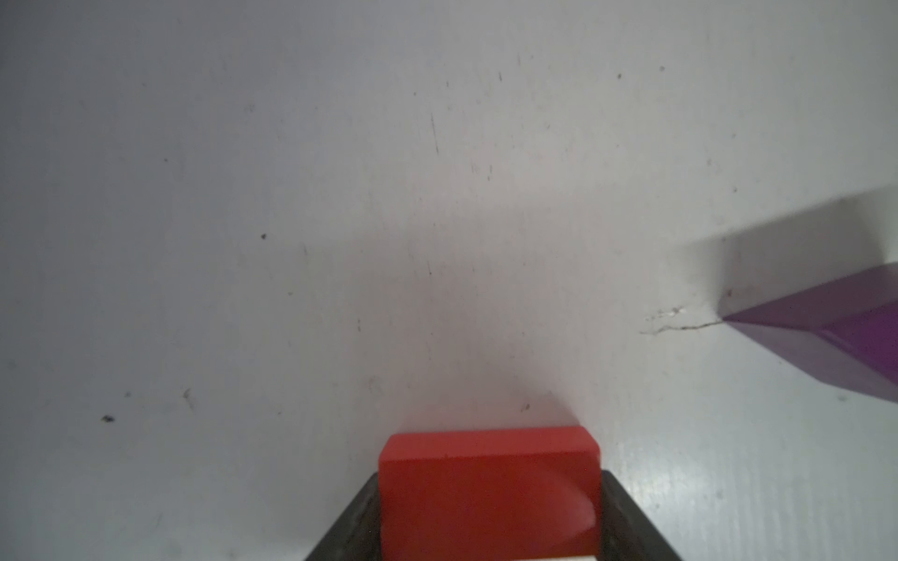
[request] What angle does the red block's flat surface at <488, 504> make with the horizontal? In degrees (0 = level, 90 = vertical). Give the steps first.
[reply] Normal (right, down, forward): x=-0.05, y=-0.11, z=-0.99
Up: x=-0.04, y=-0.01, z=-1.00
Result: 6 degrees.
